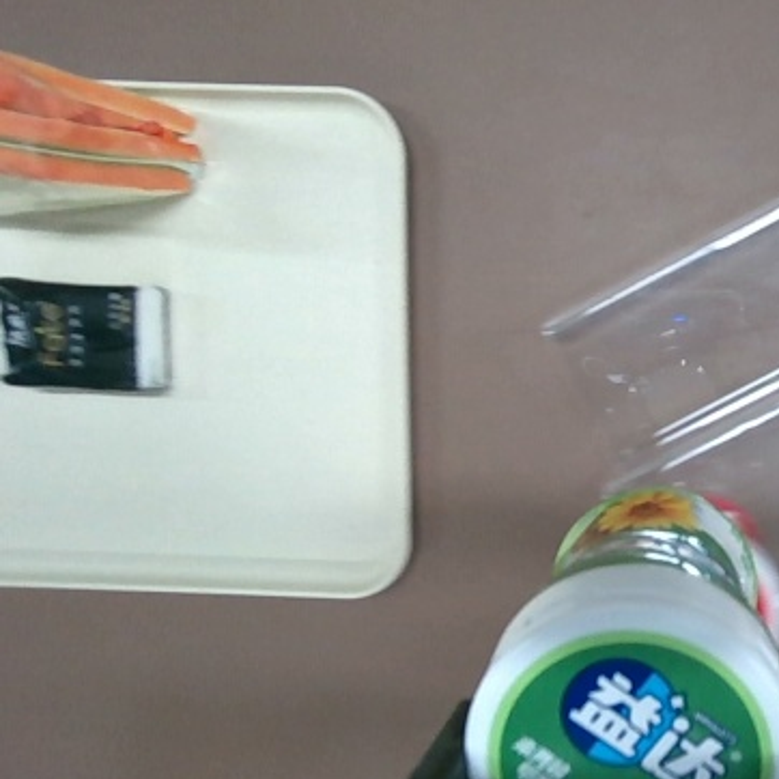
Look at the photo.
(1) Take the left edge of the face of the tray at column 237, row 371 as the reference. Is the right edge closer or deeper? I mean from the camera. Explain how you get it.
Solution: Normal (right, down, forward): x=-0.36, y=0.05, z=-0.93
Result: closer
